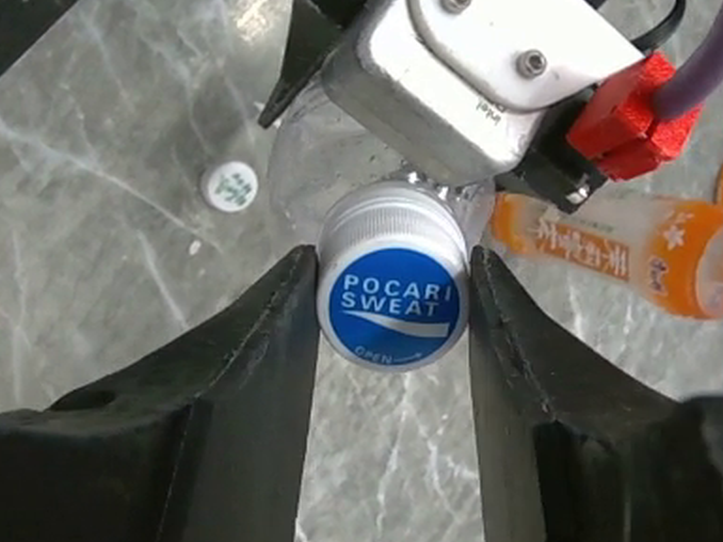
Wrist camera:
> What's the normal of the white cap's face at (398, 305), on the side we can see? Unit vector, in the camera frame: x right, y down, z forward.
x=-0.05, y=0.35, z=-0.94
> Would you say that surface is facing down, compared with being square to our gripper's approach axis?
No
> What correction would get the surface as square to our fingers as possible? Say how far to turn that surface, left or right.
Turn it 3 degrees left
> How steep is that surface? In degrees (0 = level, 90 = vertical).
29 degrees
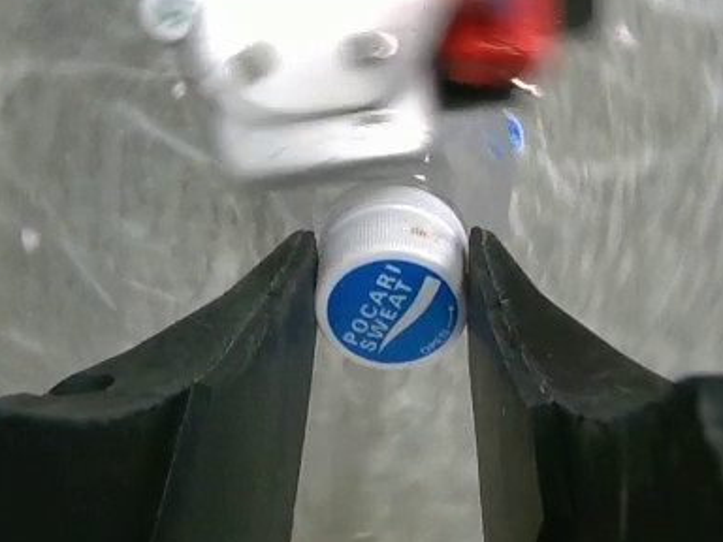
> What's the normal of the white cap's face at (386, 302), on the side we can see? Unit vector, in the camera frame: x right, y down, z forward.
x=-0.02, y=0.56, z=-0.83
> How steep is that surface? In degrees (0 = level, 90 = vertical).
29 degrees
